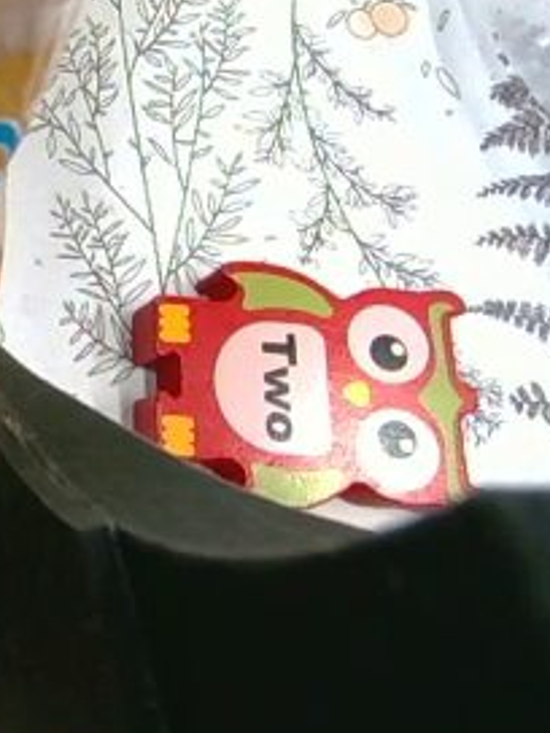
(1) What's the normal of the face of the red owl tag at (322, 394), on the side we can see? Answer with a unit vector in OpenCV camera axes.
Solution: [0.39, -0.16, -0.91]
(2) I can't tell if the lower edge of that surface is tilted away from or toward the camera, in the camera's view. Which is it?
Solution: Toward.
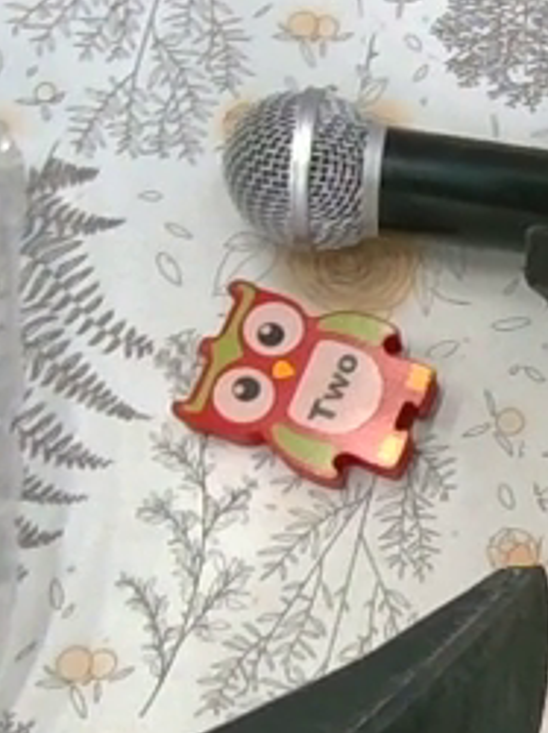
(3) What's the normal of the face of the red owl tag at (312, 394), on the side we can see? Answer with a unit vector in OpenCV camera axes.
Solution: [-0.17, -0.27, -0.95]
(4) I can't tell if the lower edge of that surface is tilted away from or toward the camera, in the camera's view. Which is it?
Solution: Toward.
